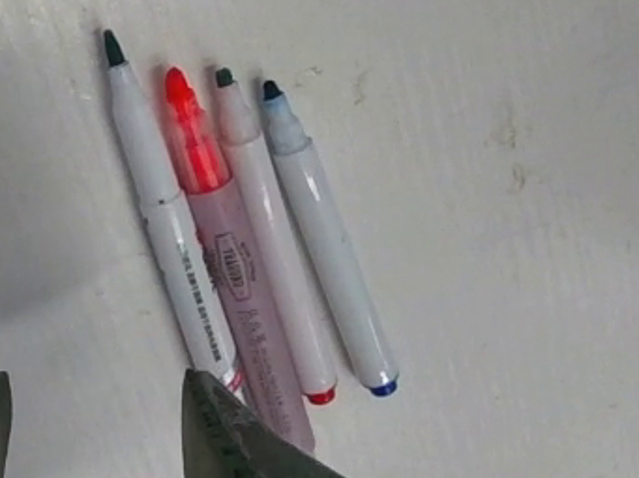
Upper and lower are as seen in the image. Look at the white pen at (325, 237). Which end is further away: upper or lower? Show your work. Ends: upper (266, 81); lower (385, 396)
Axis, lower to upper (right, down, forward): (-0.32, -0.84, -0.44)
Result: The lower end
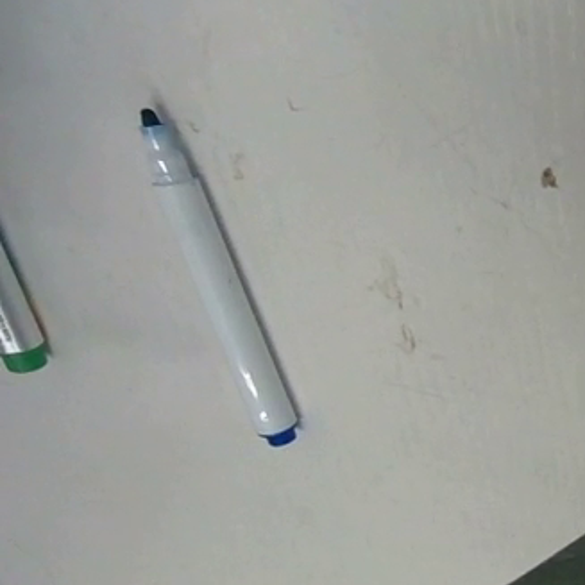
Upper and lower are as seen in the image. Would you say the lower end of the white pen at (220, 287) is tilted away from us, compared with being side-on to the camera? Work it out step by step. Ends: lower (284, 445); upper (147, 109)
Axis, upper to lower (right, down, forward): (0.26, 0.90, 0.34)
Result: Yes
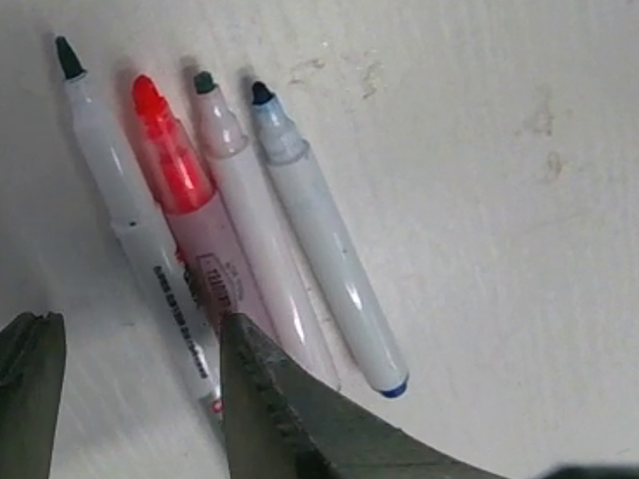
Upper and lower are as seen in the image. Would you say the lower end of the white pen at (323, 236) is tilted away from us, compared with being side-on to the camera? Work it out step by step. Ends: lower (395, 397); upper (255, 82)
Axis, upper to lower (right, down, forward): (0.32, 0.74, 0.59)
Result: Yes
